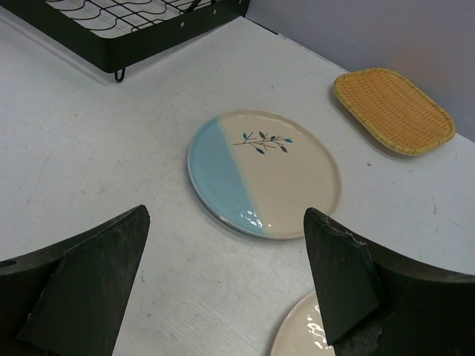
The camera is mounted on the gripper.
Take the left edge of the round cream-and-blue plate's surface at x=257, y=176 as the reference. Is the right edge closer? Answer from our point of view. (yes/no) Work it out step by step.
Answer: Normal (right, down, forward): [0.22, -0.57, -0.79]
Result: no
